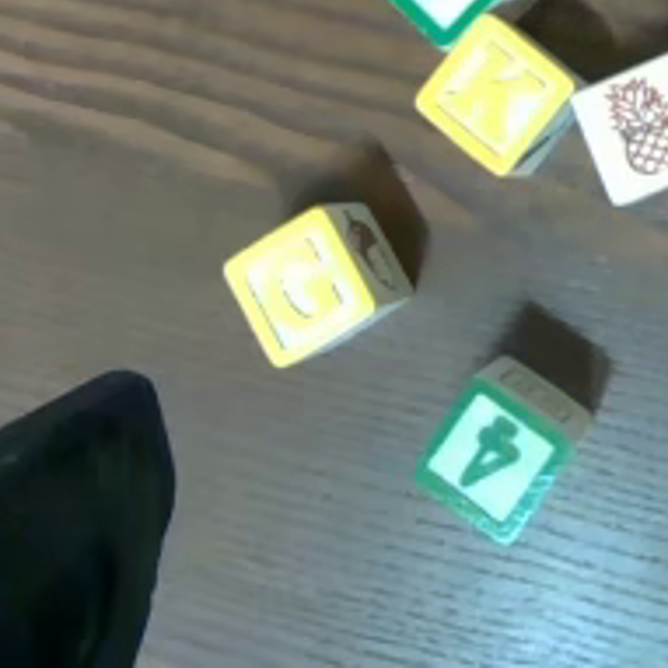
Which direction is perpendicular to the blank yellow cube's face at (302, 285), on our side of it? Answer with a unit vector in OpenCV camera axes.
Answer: (-0.38, 0.13, -0.92)
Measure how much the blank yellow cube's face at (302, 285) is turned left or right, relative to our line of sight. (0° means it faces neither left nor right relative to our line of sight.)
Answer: Left by 24 degrees.
